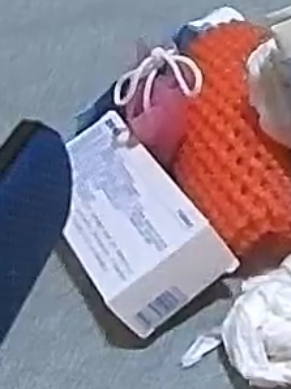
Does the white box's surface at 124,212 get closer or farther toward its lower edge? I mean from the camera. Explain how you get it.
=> Normal (right, down, forward): (-0.46, -0.58, -0.67)
Result: closer
